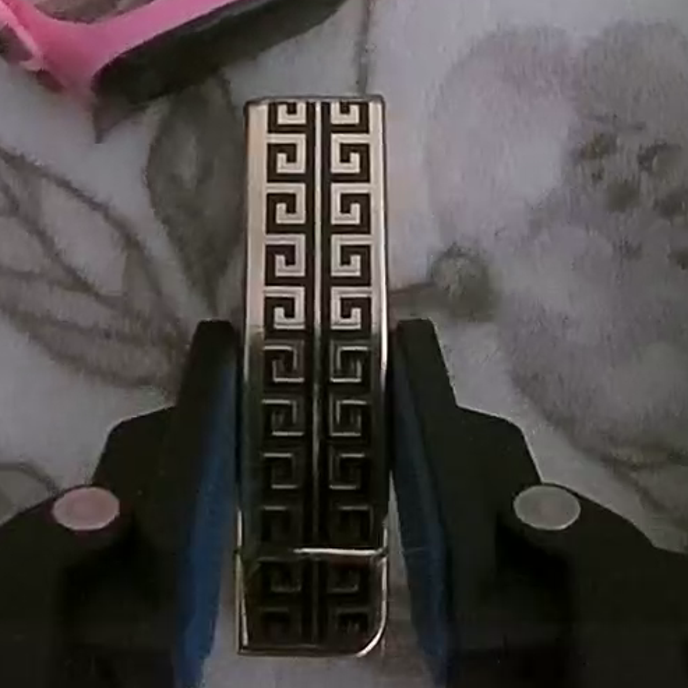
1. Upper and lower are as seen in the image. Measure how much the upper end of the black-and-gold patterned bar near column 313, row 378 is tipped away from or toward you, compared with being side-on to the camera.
toward me by 3 degrees
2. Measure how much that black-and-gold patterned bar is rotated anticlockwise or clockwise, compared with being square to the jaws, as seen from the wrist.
0 degrees
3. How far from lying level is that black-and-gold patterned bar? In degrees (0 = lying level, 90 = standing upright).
4 degrees
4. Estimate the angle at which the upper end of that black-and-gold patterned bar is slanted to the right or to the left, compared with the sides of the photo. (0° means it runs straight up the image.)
0 degrees
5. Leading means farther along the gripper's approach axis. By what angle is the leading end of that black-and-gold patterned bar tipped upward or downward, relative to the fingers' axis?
upward by 61 degrees
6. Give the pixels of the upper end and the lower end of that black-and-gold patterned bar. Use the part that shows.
column 314, row 96 and column 311, row 657
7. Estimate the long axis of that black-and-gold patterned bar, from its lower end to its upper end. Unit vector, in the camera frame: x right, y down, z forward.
x=0.00, y=-1.00, z=0.00
